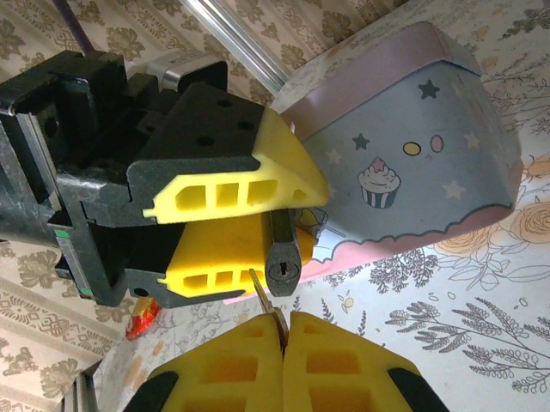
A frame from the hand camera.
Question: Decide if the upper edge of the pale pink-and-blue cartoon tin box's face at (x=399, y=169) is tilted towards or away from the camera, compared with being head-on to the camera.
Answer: towards

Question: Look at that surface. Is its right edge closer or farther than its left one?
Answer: closer

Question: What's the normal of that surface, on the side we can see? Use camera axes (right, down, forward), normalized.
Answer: (-0.47, 0.34, -0.81)

